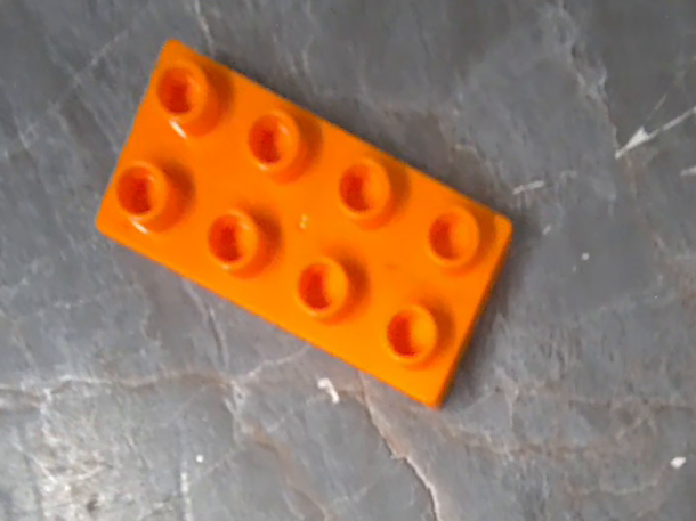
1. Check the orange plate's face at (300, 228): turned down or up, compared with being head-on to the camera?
up
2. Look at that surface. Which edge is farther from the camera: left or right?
the left edge
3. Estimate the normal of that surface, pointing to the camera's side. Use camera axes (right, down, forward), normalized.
x=-0.20, y=-0.30, z=-0.93
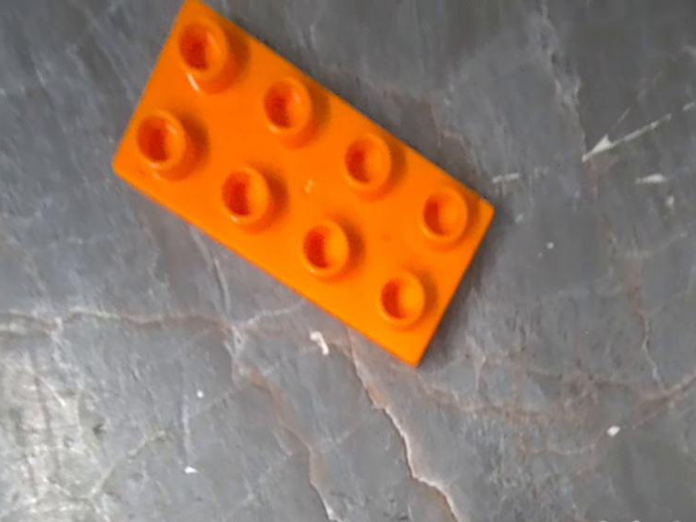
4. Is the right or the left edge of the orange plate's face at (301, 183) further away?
the left edge
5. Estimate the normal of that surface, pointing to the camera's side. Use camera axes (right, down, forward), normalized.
x=-0.10, y=-0.29, z=-0.95
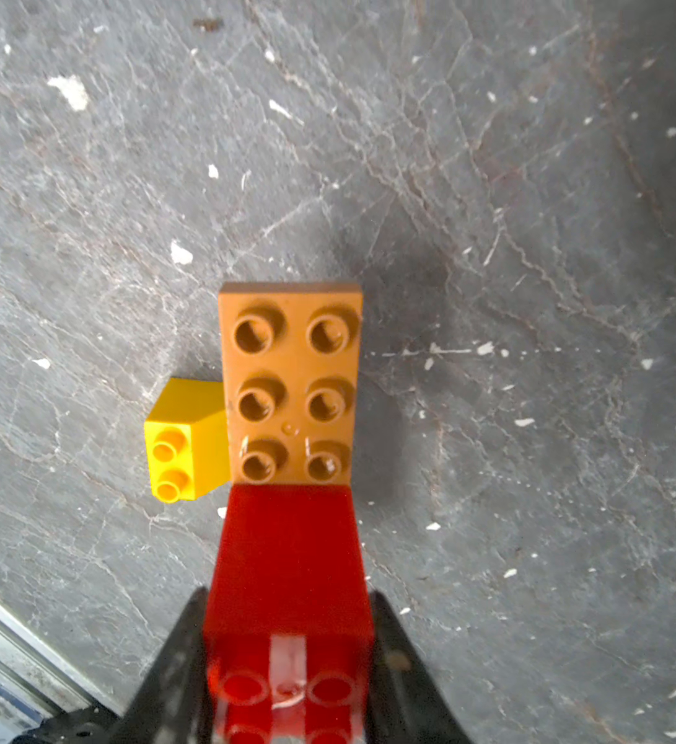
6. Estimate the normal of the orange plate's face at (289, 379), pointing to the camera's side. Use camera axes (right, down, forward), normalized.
x=0.08, y=0.39, z=-0.92
